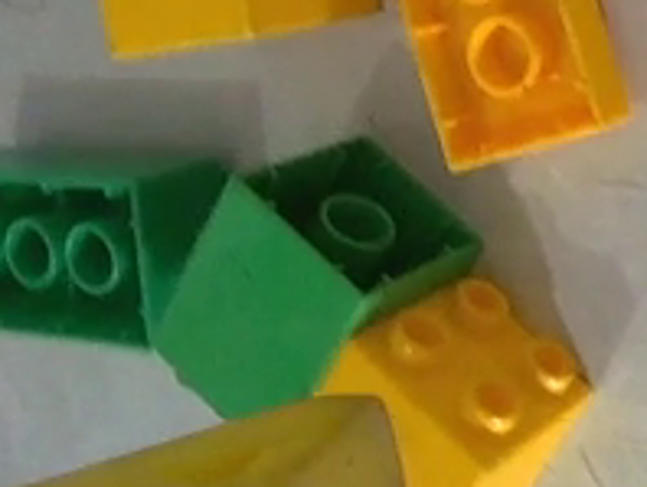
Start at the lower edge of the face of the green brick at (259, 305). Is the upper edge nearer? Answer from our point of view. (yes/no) yes
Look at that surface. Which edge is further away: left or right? left
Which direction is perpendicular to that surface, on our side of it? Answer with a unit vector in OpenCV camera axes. [-0.66, 0.28, -0.70]
